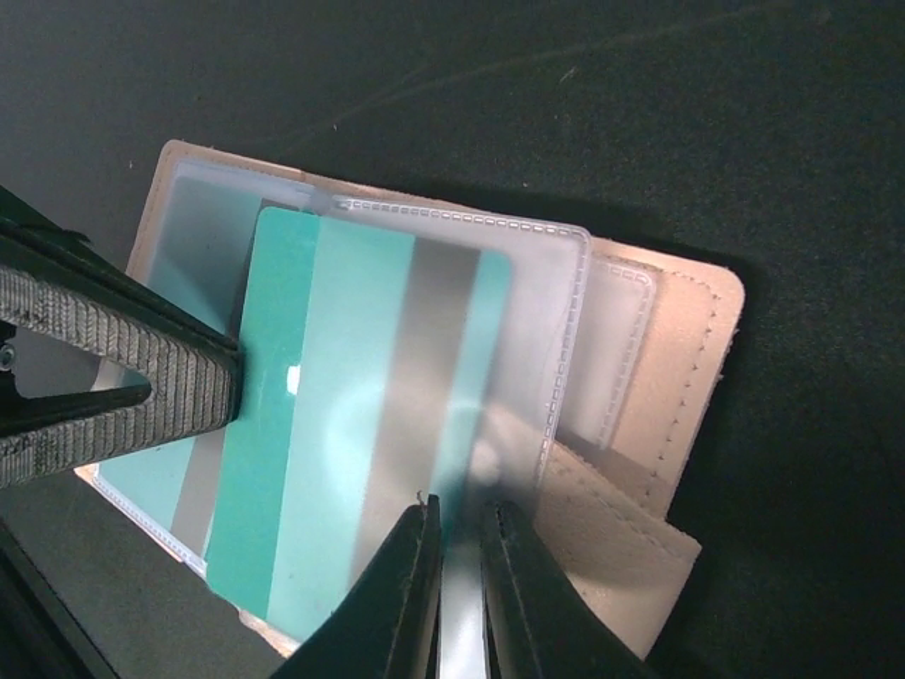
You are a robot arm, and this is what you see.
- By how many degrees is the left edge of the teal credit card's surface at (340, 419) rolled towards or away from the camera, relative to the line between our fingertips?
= Away by 24°
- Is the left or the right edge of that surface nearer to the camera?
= Right
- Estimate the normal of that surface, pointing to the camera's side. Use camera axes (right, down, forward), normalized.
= (-0.41, -0.01, -0.91)
